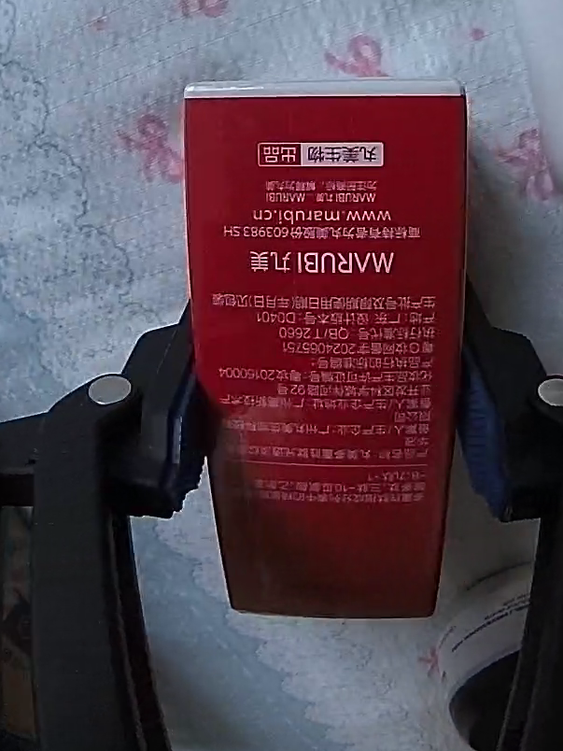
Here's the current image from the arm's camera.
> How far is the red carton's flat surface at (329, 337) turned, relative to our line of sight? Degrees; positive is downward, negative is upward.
21
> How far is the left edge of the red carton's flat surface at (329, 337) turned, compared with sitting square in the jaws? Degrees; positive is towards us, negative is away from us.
-4
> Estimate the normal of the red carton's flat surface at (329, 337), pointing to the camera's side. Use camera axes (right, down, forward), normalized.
(-0.14, 0.42, -0.90)
